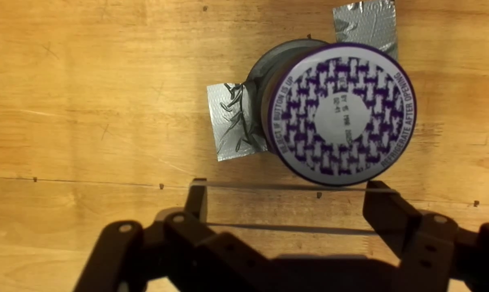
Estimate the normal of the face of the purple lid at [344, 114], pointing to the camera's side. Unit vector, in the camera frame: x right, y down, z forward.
x=-0.02, y=0.22, z=-0.98
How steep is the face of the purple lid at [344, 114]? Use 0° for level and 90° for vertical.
2°
